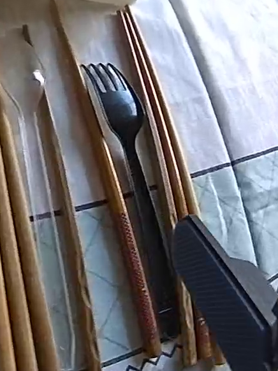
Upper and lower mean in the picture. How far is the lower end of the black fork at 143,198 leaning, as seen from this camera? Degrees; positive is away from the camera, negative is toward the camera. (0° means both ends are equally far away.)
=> -3
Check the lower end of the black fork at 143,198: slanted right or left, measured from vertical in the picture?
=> Right.
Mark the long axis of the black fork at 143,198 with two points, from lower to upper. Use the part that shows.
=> 169,338 and 107,58
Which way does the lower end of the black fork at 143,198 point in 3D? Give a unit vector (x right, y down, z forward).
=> x=0.24, y=0.97, z=-0.08
